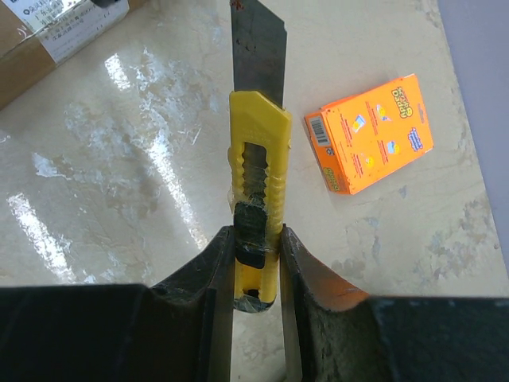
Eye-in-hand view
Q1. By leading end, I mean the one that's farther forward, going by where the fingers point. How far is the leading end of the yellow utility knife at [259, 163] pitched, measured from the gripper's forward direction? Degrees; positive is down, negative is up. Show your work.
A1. Ends: upper [260, 0]; lower [258, 312]
Axis, lower to upper (right, down, forward): x=0.00, y=-0.84, z=-0.55
Fingers: x=0.01, y=-0.76, z=0.65
Result: -74

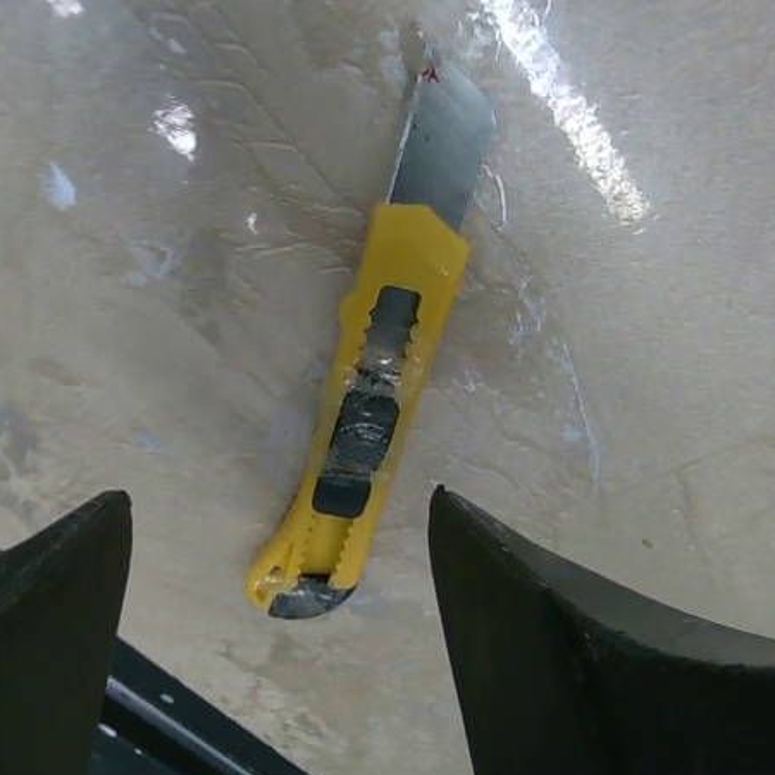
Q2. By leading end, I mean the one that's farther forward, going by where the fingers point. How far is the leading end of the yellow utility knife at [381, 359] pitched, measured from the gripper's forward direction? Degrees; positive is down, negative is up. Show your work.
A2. Ends: upper [471, 65]; lower [299, 624]
Axis, lower to upper (right, down, forward): x=0.27, y=-0.87, z=-0.41
Fingers: x=-0.10, y=-0.73, z=0.67
Result: -70

